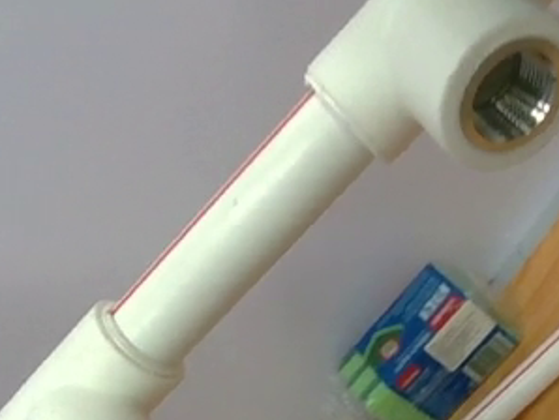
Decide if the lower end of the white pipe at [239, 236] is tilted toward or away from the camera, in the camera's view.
Away from the camera.
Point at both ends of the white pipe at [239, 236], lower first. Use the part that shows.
[139, 350] and [340, 120]
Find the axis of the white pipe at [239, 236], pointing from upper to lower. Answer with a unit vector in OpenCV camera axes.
[-0.66, 0.74, 0.14]
